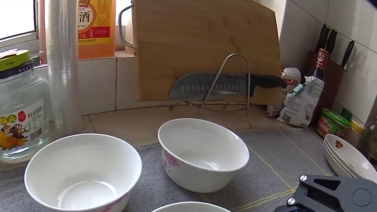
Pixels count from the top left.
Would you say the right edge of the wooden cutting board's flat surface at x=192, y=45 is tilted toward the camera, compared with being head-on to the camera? no
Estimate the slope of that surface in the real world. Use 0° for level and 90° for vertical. 67 deg
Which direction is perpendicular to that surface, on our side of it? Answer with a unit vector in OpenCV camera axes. [0.54, 0.02, -0.84]
